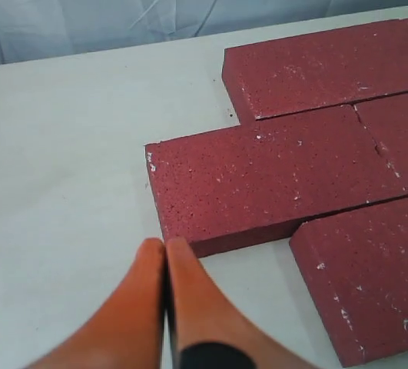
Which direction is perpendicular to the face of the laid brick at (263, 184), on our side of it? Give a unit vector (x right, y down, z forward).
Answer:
[0.07, -0.49, -0.87]
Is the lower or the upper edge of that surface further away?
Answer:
Upper
